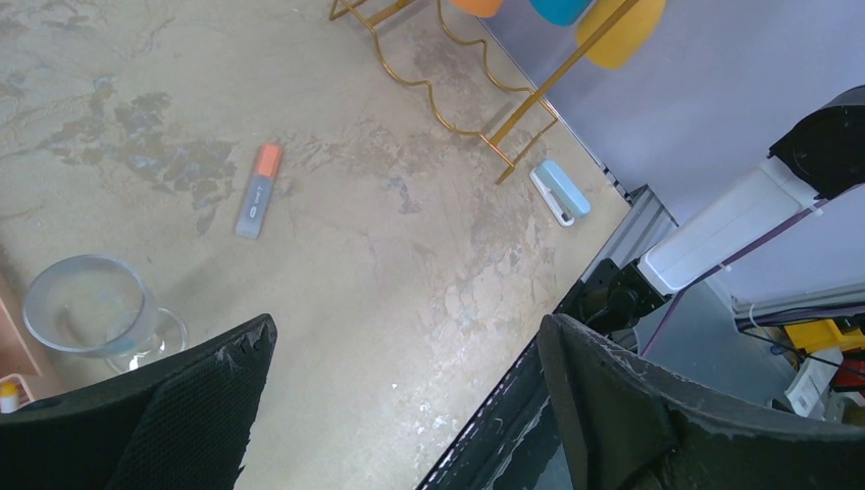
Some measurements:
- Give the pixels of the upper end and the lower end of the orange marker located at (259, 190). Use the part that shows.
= (272, 143) and (245, 237)
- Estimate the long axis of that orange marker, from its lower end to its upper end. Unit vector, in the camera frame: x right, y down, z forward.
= [0.14, -0.94, 0.32]
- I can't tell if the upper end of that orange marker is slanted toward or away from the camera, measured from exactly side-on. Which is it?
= Away
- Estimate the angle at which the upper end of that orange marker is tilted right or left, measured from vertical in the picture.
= Right by 16°
